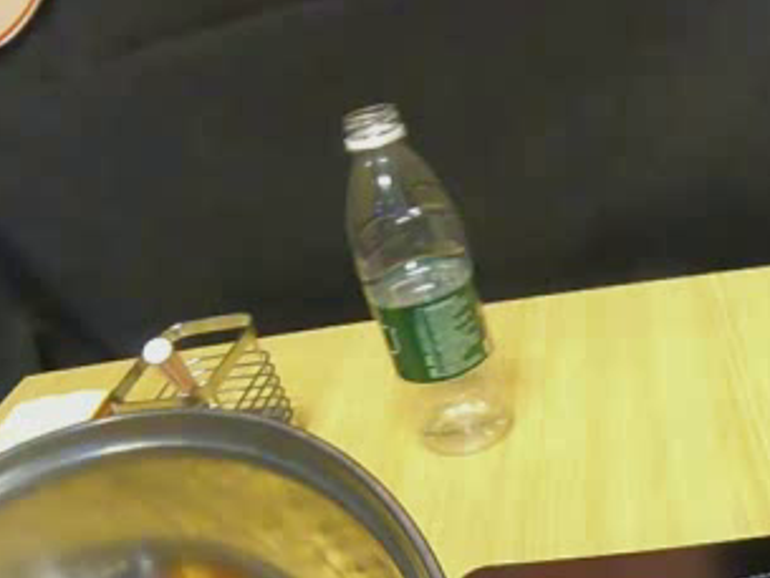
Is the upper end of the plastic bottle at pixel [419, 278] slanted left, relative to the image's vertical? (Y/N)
Y
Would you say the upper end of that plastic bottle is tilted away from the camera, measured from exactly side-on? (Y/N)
N
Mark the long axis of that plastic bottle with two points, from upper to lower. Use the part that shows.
[371, 106] and [472, 450]
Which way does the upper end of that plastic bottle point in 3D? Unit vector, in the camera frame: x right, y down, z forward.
x=-0.26, y=-0.93, z=-0.27
